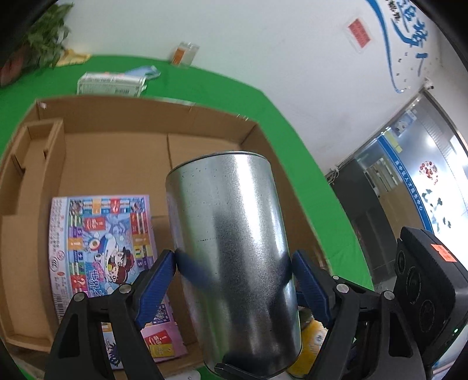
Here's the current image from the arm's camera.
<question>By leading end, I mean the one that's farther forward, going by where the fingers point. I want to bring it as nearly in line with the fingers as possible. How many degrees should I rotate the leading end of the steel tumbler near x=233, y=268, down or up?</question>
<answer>turn it 61 degrees down</answer>
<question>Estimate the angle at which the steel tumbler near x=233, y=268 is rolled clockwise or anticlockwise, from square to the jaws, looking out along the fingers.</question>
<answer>12 degrees anticlockwise</answer>
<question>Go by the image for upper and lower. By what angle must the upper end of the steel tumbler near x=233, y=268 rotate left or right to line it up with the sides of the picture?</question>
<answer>turn it 11 degrees right</answer>
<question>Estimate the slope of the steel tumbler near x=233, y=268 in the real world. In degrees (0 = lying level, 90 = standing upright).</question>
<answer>13 degrees</answer>
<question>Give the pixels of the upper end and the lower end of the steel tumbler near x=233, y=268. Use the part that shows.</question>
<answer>x=213, y=153 and x=256, y=379</answer>
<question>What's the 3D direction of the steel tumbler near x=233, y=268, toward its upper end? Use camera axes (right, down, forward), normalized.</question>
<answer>(-0.18, -0.94, 0.29)</answer>
